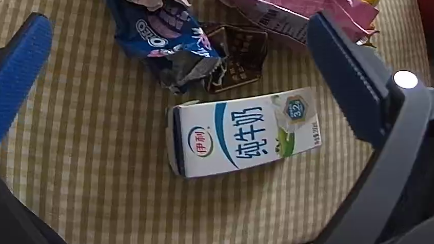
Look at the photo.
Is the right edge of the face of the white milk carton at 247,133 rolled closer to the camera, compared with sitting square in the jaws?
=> no
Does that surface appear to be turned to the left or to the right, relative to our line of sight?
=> right
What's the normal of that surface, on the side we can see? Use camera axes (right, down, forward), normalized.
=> x=0.41, y=-0.02, z=-0.91
